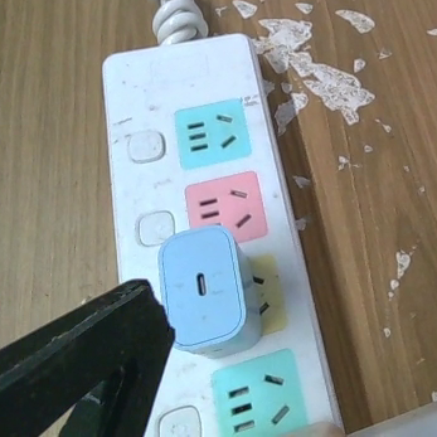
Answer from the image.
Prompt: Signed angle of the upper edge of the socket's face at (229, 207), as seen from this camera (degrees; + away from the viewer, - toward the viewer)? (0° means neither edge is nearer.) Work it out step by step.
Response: Normal (right, down, forward): x=-0.20, y=-0.29, z=-0.93
Result: 19

